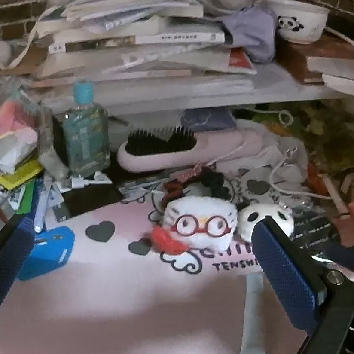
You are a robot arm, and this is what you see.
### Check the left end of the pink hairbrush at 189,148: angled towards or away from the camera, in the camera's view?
towards

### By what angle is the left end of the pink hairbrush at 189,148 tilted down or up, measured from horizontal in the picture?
down by 4 deg

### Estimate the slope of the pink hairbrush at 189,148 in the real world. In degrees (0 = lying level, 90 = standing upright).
3 deg

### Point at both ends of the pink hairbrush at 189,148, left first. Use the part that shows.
116,153 and 262,142

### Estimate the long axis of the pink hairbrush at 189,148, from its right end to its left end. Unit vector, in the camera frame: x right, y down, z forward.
(-0.95, 0.10, -0.30)

